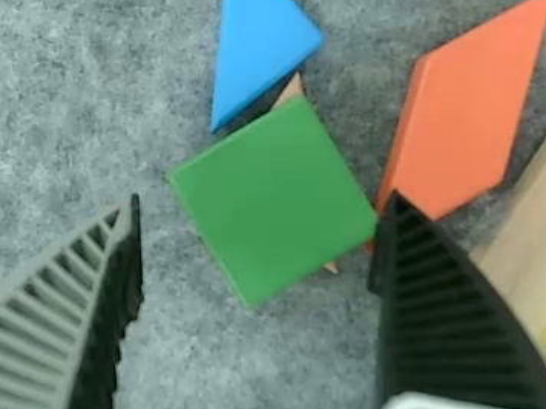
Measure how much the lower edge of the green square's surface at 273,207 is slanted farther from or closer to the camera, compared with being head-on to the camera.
Farther from the camera by 7 degrees
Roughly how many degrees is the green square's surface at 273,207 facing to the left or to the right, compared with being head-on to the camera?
To the right by 6 degrees
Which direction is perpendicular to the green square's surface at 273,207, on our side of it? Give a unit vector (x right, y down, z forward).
[0.10, 0.12, -0.99]
